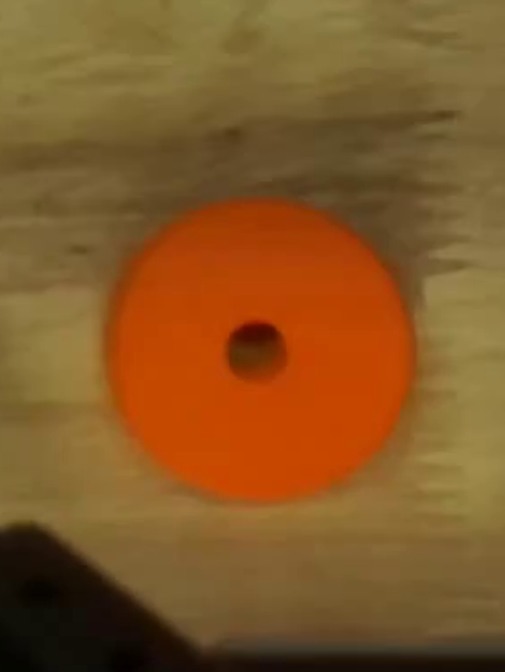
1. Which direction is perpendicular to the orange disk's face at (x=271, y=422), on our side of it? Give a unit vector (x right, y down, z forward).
x=0.12, y=0.19, z=-0.98
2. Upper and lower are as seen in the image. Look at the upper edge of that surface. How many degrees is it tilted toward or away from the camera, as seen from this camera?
15 degrees toward the camera
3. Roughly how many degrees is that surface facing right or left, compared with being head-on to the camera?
8 degrees right
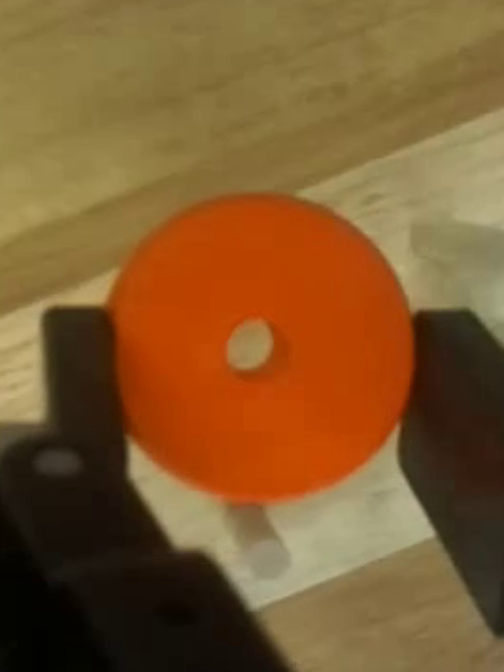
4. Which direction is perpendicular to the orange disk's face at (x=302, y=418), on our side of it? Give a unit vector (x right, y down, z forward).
x=0.09, y=0.02, z=-1.00
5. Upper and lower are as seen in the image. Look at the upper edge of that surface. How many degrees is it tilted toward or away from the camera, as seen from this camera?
4 degrees toward the camera
